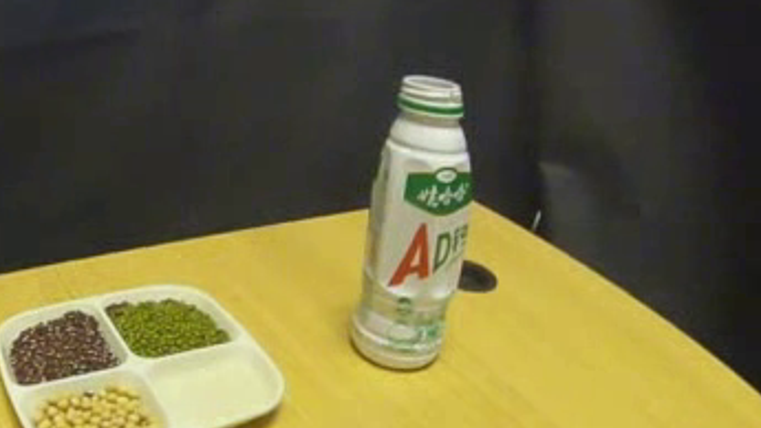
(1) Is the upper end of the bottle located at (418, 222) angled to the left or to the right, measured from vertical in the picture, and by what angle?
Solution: to the right by 8°
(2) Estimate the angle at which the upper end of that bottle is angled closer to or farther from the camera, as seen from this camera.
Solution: closer to the camera by 17°
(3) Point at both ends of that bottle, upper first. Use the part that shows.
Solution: (428, 76) and (390, 367)
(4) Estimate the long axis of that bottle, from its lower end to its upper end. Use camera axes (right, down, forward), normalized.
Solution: [0.13, -0.95, -0.28]
